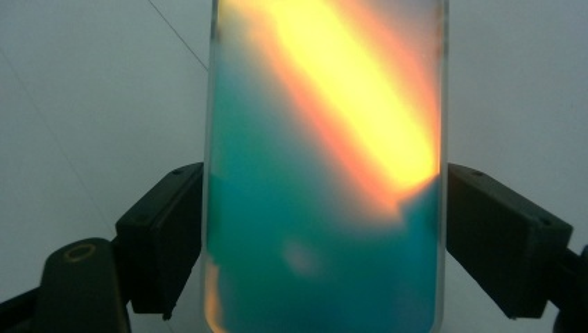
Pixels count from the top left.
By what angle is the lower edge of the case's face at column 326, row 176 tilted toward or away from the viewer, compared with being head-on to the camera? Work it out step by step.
Normal (right, down, forward): x=0.00, y=-0.05, z=-1.00
Result: toward the viewer by 1°
